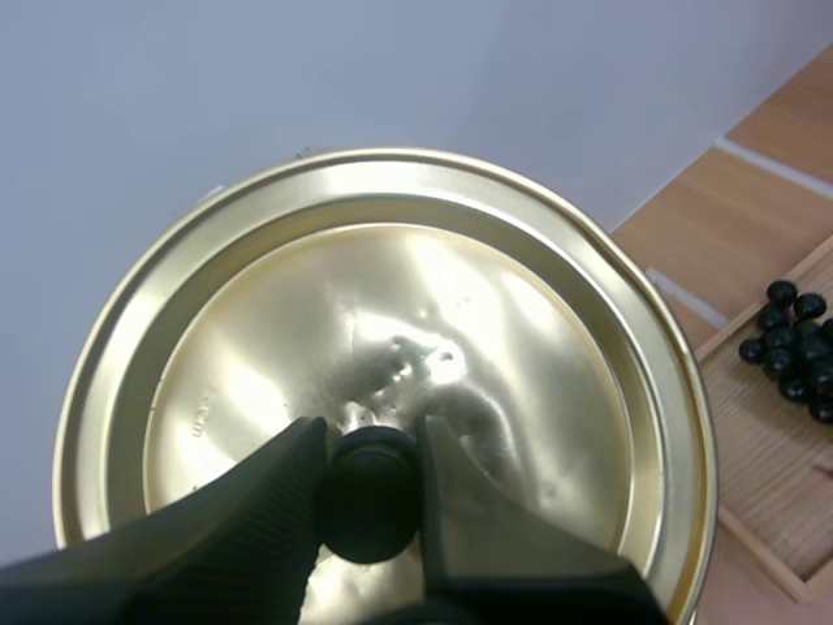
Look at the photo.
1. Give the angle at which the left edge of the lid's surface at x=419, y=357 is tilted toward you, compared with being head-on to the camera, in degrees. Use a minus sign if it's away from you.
-3
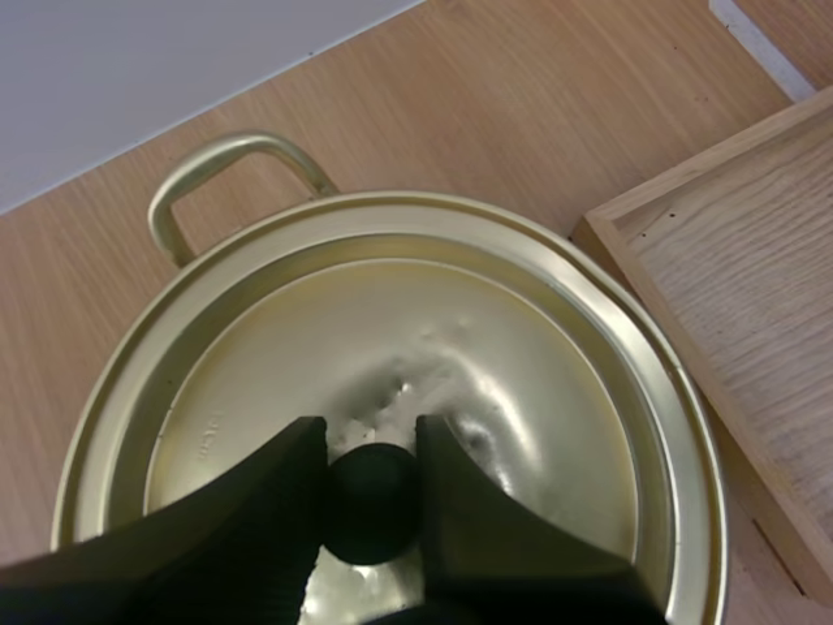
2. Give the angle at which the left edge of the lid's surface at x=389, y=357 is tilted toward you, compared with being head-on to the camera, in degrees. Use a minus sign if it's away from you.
-6
